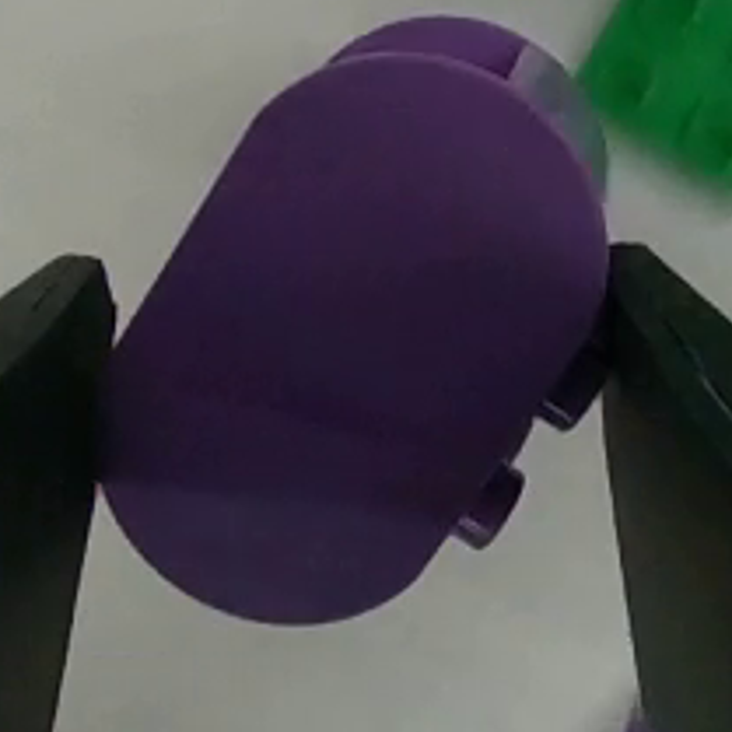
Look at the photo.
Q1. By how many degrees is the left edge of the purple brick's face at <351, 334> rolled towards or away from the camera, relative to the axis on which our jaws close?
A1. away from the camera by 12 deg

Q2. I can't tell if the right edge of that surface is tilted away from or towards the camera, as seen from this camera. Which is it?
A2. towards the camera

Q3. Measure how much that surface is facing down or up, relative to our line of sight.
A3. down by 16 deg

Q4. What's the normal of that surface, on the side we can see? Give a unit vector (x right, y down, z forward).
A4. (-0.23, 0.29, -0.93)

